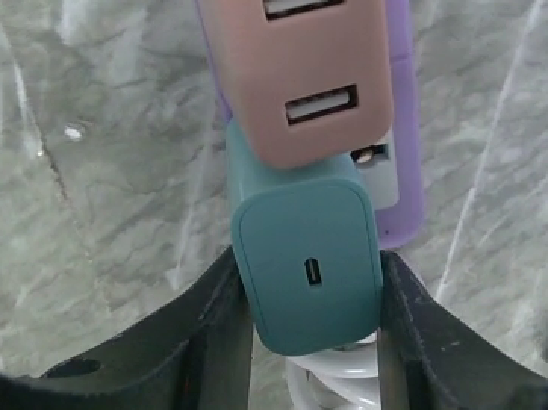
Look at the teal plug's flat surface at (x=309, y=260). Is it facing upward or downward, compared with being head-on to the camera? Downward
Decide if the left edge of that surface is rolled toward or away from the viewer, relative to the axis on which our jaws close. Toward the viewer
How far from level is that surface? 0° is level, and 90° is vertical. 12°
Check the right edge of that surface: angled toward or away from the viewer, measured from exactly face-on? Away from the viewer
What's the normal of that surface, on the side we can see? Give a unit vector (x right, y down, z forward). (0.11, 0.48, -0.87)
